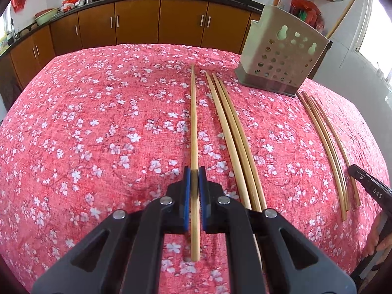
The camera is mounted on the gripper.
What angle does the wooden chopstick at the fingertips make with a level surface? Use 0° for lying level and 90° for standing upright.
1°

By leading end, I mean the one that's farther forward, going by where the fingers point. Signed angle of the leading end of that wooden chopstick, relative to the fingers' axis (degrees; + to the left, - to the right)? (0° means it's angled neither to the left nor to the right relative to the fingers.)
1

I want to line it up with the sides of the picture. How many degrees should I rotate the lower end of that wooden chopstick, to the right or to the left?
turn it left by 1°

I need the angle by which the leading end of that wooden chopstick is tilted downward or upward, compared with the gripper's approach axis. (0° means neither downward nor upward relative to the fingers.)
up by 37°

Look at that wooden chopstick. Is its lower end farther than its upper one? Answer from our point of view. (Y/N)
N

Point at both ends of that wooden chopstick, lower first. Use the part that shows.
column 196, row 261 and column 192, row 64

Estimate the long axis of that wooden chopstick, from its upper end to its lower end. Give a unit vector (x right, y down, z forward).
(0.02, 0.84, -0.55)

